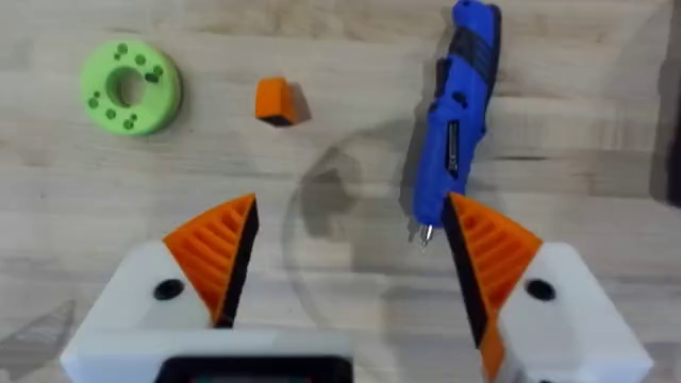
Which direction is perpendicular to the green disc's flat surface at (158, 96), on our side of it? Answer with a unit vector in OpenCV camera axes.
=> x=-0.03, y=0.09, z=-1.00
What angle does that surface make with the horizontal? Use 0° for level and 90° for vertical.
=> 1 degree
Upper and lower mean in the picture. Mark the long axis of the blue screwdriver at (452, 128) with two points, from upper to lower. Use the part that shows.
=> (488, 2) and (419, 240)
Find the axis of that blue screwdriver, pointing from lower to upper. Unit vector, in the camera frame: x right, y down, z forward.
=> x=0.27, y=-0.96, z=-0.04
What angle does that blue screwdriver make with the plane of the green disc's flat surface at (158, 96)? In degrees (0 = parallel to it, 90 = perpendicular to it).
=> 3 degrees
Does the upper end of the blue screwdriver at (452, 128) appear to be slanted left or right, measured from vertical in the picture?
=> Right
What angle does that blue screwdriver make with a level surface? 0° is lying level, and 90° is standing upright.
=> 2 degrees
